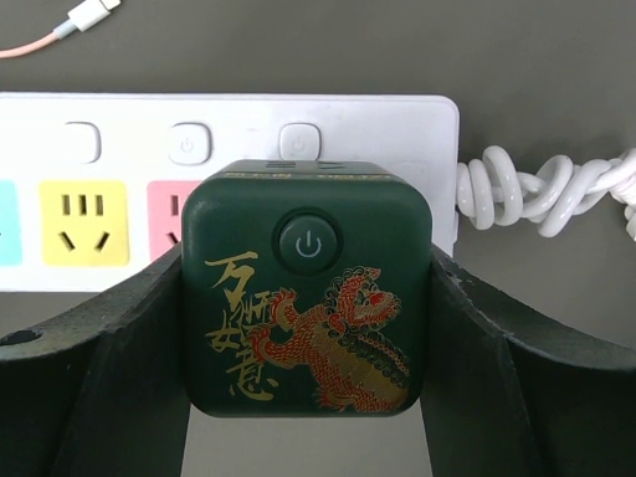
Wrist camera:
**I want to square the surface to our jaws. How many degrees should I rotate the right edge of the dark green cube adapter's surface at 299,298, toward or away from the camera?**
turn it 2 degrees toward the camera

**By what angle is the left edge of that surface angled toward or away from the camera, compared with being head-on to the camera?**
0 degrees

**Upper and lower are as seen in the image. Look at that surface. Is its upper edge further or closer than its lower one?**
closer

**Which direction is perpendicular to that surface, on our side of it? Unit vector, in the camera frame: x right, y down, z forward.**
[0.04, 0.15, -0.99]

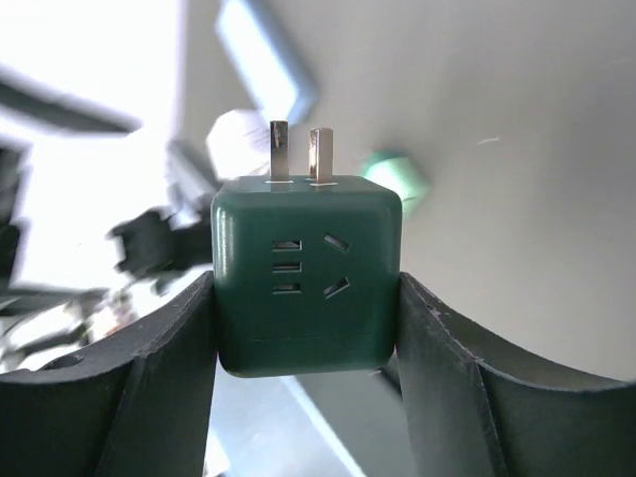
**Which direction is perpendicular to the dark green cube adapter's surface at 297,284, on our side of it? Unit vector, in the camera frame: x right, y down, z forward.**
[0.08, 0.22, -0.97]

